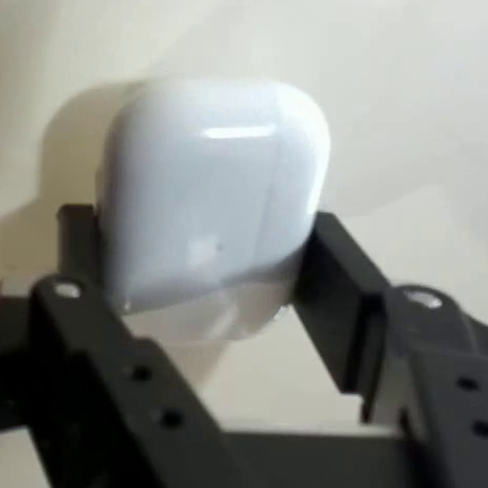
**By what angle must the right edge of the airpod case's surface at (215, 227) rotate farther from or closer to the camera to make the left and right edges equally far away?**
Turn it closer to the camera by 21 deg.

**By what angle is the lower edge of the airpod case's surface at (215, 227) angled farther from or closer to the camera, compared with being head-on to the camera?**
Farther by 33 deg.

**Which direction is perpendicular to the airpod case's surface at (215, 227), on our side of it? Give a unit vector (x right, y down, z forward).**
x=0.33, y=0.53, z=-0.78

